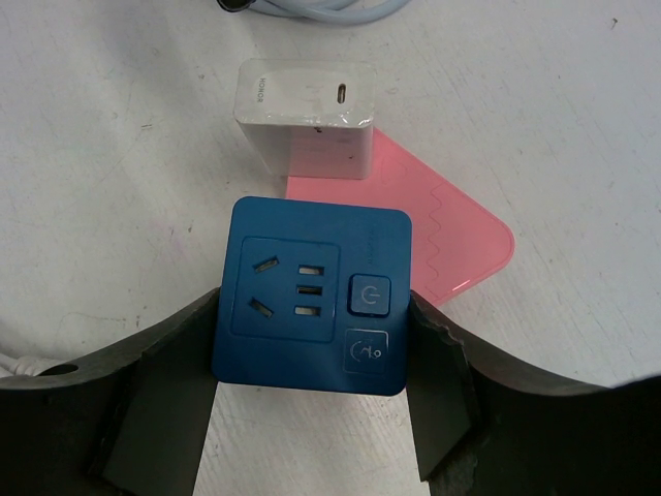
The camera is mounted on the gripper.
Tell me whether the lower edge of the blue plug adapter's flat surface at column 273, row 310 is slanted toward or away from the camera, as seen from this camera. Toward.
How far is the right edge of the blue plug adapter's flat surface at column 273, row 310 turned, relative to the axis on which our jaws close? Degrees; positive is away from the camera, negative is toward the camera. 2
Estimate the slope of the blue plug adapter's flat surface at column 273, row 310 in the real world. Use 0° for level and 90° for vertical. 8°.
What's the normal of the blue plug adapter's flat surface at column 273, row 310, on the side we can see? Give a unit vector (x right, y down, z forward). x=0.03, y=-0.29, z=-0.96
